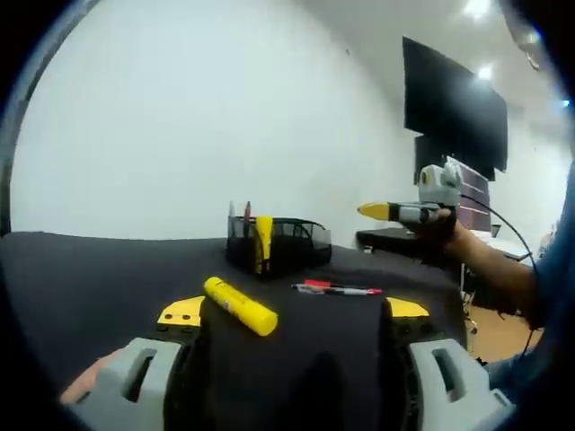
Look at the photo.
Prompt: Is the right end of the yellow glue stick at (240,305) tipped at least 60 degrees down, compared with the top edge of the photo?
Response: no

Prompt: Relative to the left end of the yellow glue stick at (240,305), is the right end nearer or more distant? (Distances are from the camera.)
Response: nearer

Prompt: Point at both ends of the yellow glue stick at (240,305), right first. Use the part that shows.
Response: (274,328) and (207,280)

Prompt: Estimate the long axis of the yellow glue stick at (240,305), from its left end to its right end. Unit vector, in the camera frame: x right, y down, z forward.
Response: (0.76, 0.12, -0.63)

